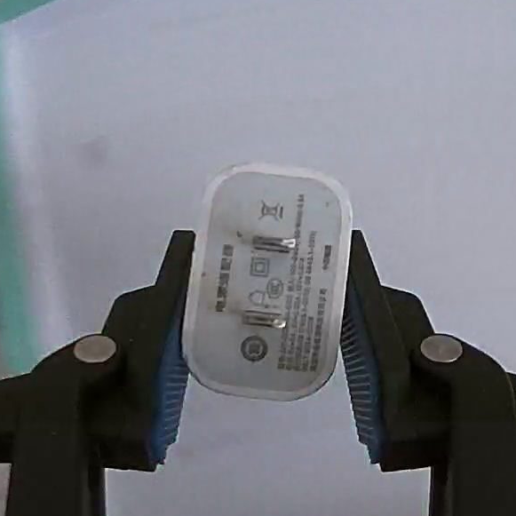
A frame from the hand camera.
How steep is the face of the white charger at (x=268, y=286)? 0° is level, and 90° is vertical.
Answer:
12 deg
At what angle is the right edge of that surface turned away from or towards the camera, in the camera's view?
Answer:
away from the camera by 1 deg
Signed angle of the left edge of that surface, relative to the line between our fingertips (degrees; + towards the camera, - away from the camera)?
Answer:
0
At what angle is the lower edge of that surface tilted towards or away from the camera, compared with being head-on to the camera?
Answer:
away from the camera by 4 deg
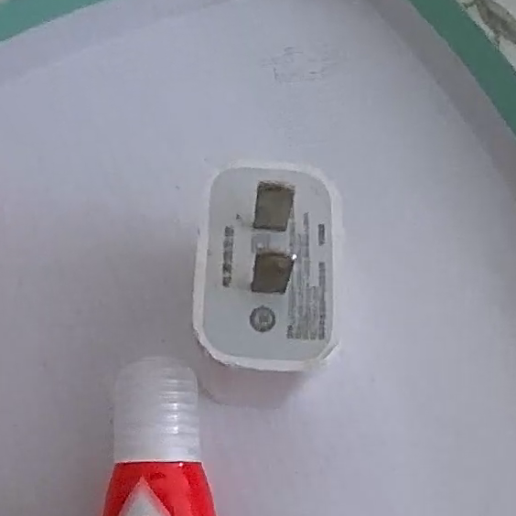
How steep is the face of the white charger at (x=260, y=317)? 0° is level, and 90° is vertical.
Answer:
2 deg
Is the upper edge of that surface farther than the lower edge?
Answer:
yes
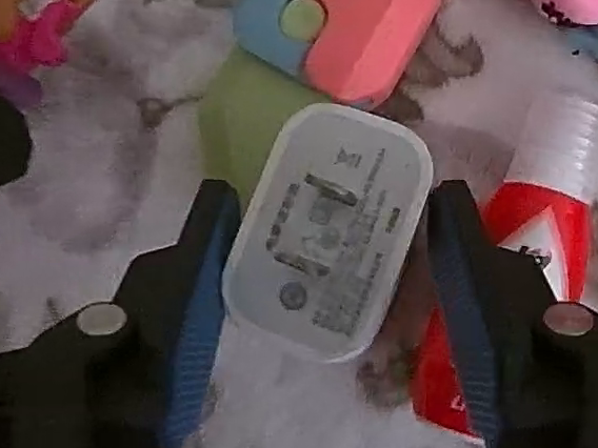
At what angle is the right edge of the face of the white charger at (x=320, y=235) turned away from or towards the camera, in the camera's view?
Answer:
towards the camera by 9 deg
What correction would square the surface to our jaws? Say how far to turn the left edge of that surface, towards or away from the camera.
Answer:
turn it towards the camera by 9 deg
